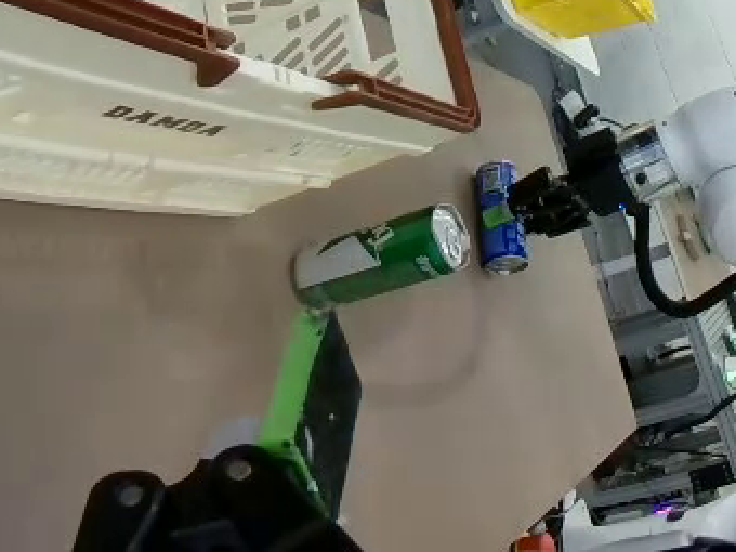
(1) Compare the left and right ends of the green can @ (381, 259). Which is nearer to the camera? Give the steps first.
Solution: Ends: left (294, 284); right (468, 233)
Axis, right to left (right, down, forward): [-0.82, 0.24, 0.51]
Result: the right end
